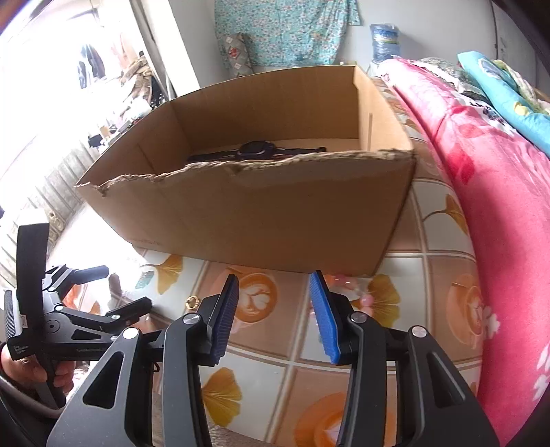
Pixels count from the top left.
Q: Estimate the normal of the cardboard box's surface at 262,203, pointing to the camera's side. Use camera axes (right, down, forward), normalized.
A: (-0.21, 0.79, -0.57)
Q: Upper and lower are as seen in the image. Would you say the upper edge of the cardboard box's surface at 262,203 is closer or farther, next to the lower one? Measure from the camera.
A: Closer
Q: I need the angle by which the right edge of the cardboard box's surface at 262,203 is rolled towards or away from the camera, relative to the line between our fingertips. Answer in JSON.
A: {"direction": "towards", "degrees": 12}
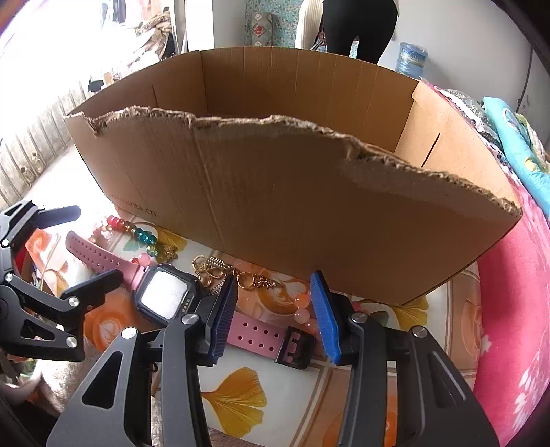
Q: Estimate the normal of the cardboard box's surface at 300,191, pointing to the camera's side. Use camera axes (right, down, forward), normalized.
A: (-0.33, 0.77, -0.54)
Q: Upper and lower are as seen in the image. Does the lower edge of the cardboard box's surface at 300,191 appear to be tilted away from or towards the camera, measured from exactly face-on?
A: Away
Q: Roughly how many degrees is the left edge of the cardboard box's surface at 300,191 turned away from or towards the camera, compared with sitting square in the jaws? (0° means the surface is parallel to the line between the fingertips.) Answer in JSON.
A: {"direction": "away", "degrees": 20}
